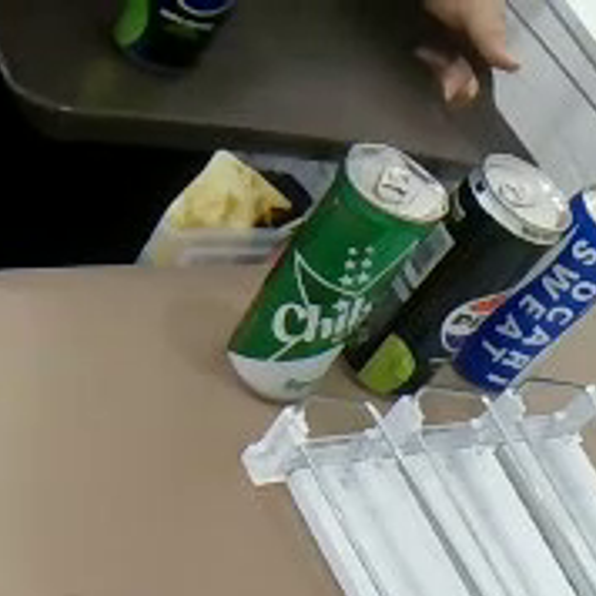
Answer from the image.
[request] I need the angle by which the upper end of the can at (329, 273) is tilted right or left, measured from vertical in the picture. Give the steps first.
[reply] Ends: upper (411, 159); lower (253, 390)
Result: 34 degrees right
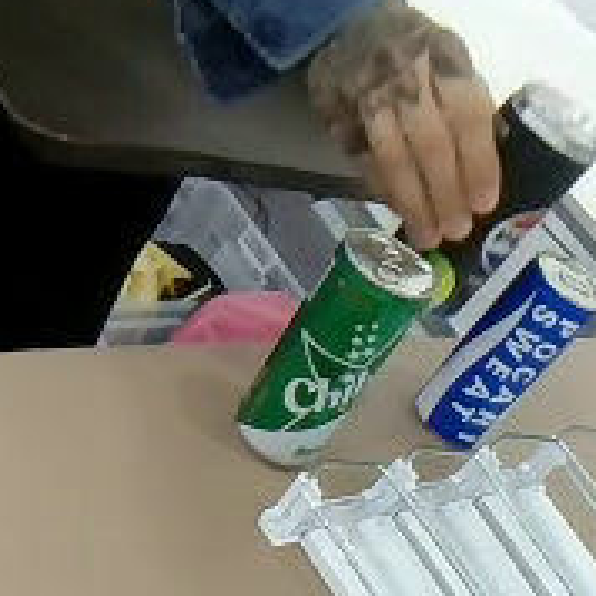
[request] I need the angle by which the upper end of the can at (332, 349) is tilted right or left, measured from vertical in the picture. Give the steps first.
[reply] Ends: upper (403, 243); lower (263, 457)
Result: 33 degrees right
